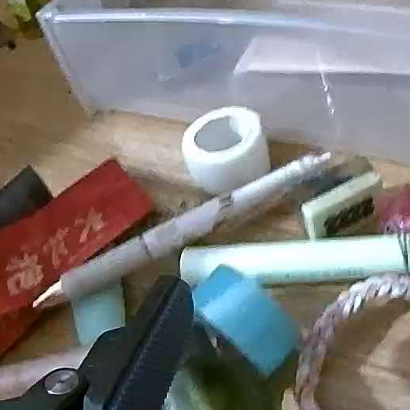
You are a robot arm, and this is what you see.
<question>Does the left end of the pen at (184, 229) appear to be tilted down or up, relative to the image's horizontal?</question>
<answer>down</answer>
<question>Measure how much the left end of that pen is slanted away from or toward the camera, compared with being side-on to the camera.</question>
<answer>6 degrees toward the camera</answer>
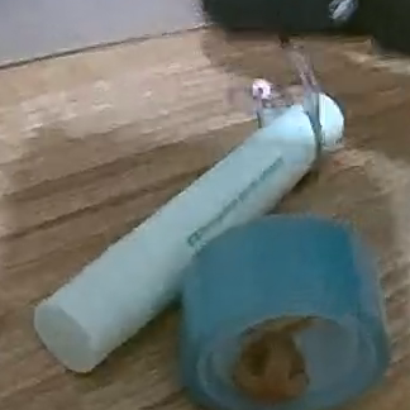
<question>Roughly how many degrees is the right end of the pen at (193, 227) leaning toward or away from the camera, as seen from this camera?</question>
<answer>48 degrees away from the camera</answer>
